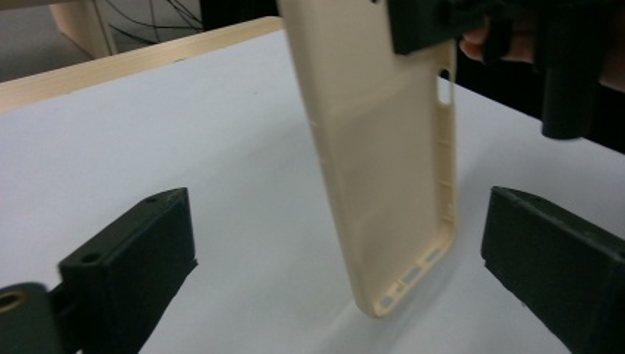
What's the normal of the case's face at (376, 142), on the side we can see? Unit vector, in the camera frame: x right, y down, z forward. (0.57, 0.29, -0.77)
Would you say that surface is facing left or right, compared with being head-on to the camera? Right.
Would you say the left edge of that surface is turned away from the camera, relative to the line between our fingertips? No.
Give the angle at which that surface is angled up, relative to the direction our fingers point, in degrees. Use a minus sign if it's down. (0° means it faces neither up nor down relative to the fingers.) -3
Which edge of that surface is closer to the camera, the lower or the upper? Upper.
